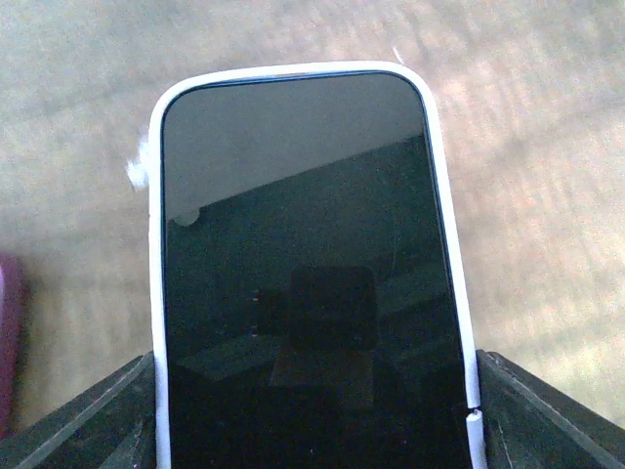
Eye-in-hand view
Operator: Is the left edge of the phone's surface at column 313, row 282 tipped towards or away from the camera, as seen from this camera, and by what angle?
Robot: 0 degrees
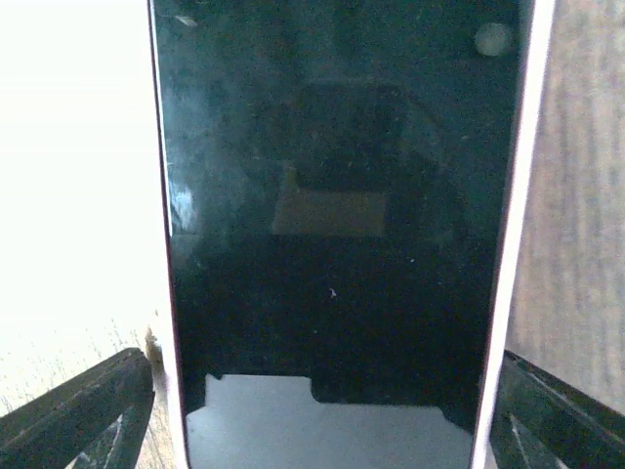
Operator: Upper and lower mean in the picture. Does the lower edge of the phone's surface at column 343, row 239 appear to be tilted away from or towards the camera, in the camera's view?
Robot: away
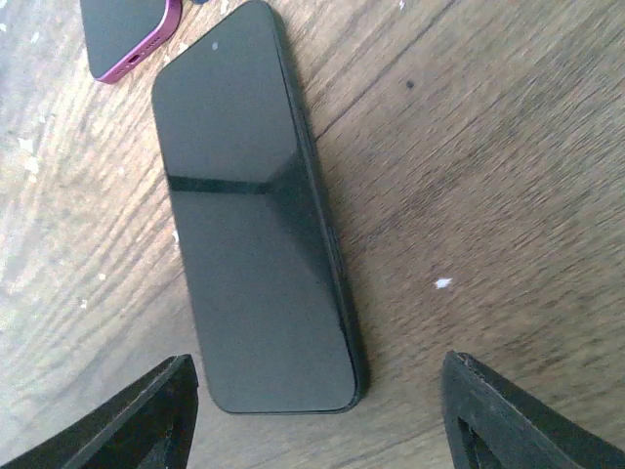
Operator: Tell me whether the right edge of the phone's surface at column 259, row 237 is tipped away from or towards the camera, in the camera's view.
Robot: towards
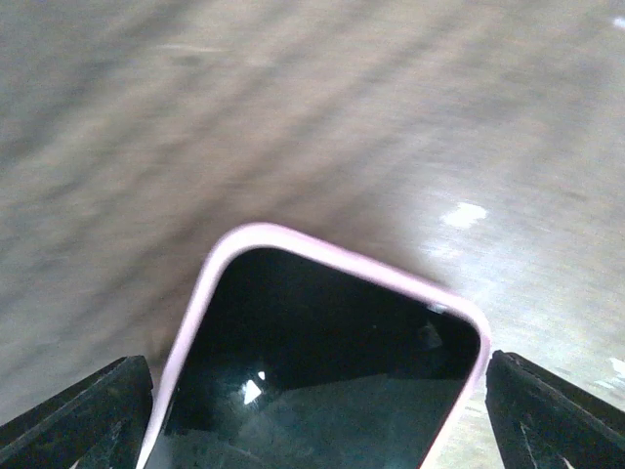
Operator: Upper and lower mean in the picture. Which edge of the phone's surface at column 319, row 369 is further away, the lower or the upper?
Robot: lower
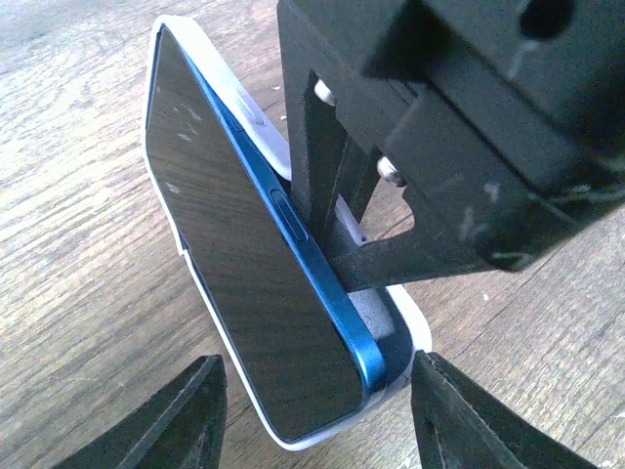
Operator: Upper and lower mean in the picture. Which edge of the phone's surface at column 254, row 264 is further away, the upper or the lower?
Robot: lower
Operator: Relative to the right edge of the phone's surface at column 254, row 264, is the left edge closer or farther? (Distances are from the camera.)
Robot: farther
